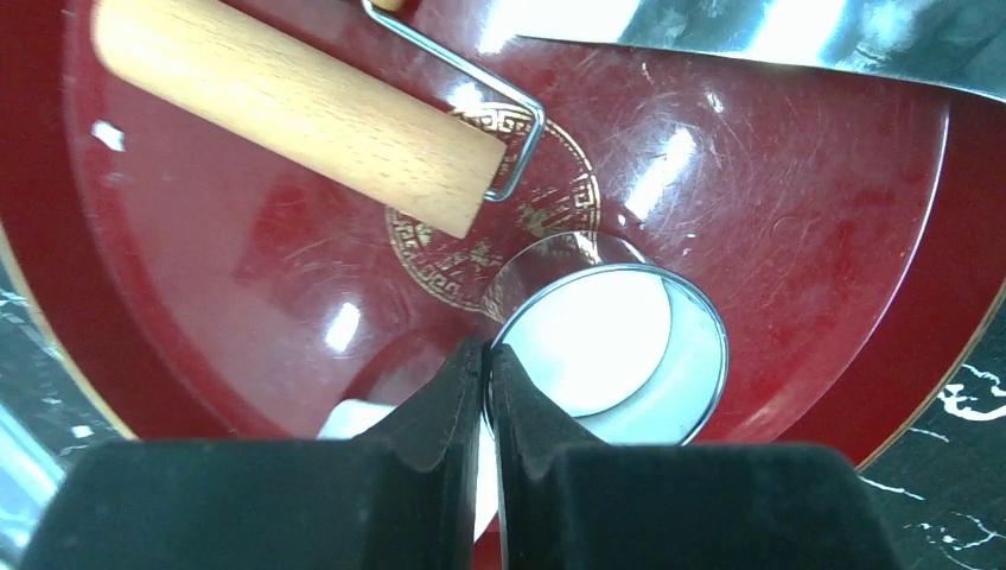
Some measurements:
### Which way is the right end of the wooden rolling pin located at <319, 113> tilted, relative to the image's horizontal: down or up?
Down.

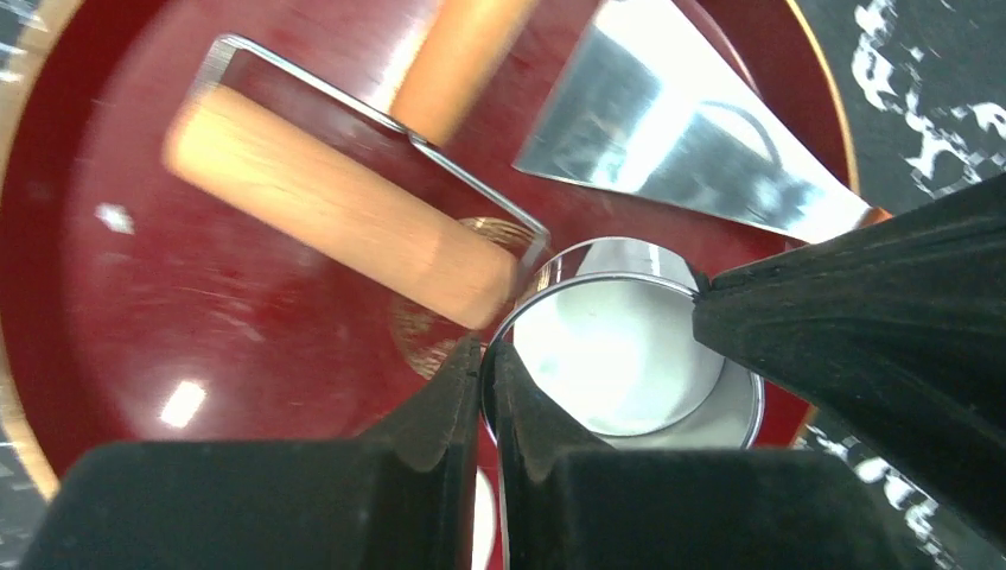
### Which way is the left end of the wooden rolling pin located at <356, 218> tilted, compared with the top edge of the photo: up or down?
Up.

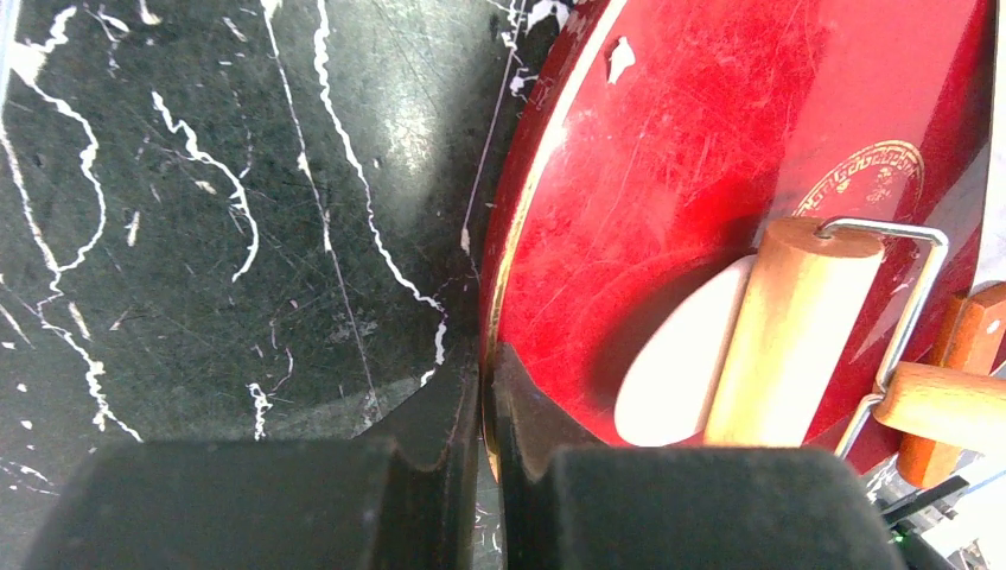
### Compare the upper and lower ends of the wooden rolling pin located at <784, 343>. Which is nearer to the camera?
Upper.

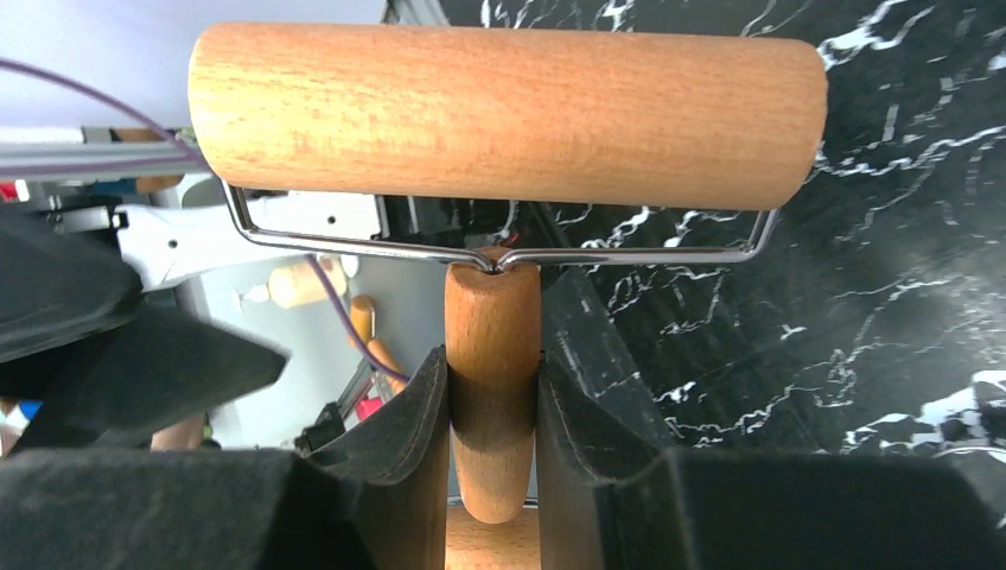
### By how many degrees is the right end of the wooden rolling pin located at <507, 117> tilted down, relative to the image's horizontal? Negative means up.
2

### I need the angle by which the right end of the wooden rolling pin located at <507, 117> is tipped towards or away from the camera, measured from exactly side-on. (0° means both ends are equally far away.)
3 degrees towards.

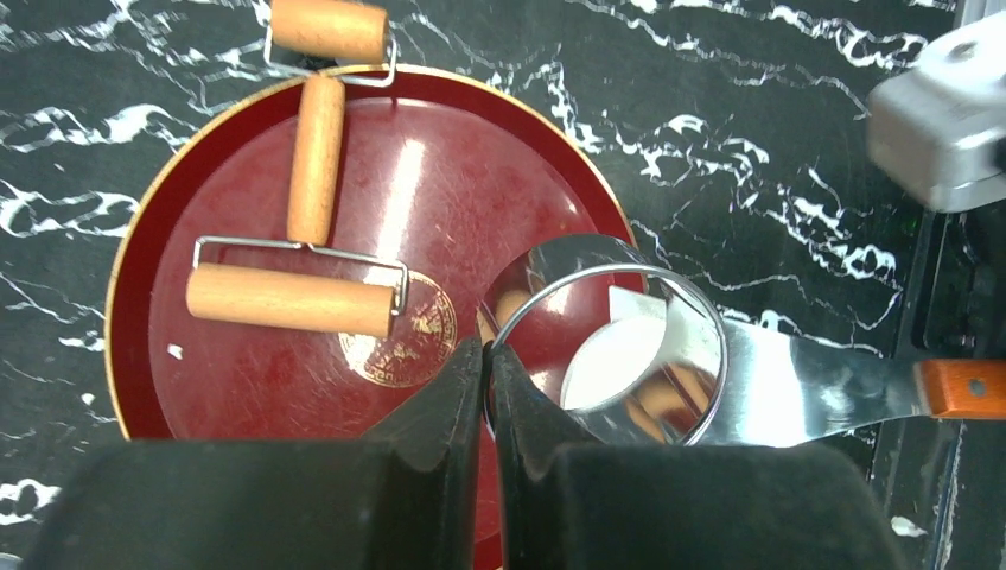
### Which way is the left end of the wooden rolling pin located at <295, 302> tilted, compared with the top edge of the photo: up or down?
Up.

